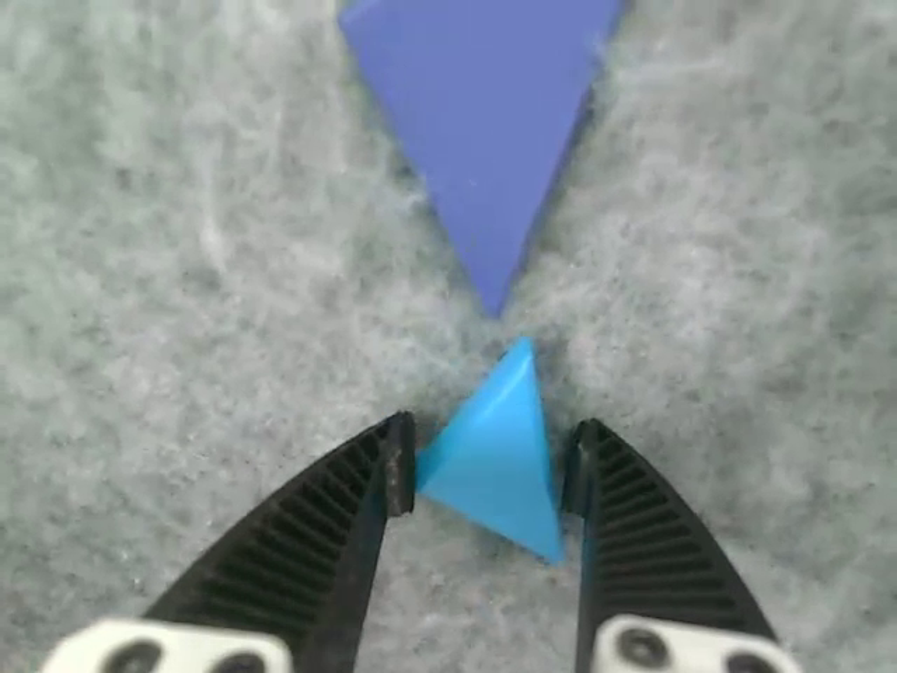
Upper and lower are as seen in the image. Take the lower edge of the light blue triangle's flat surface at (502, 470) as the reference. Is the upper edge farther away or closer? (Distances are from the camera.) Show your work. Normal (right, down, forward): [-0.20, 0.36, -0.91]
Result: closer
